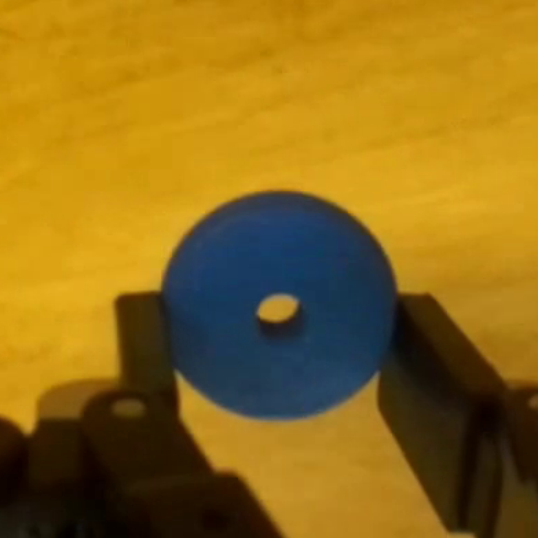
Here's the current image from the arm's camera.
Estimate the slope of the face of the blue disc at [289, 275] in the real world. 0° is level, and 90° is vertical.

14°

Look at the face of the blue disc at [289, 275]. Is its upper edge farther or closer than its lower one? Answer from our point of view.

closer

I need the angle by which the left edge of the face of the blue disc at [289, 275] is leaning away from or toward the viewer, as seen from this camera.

5° toward

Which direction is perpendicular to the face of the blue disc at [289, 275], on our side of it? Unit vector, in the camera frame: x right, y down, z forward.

x=0.06, y=0.19, z=-0.98

